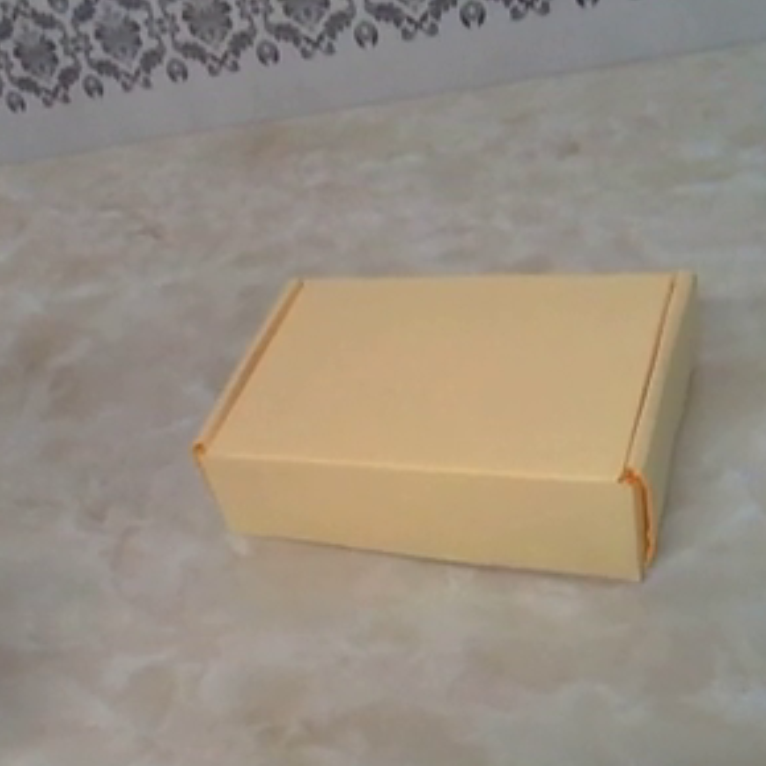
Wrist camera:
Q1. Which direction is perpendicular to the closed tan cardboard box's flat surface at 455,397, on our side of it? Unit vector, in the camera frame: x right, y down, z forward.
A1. (-0.22, -0.75, -0.62)

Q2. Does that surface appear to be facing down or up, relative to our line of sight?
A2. Up.

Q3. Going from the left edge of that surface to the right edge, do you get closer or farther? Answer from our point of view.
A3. Closer.

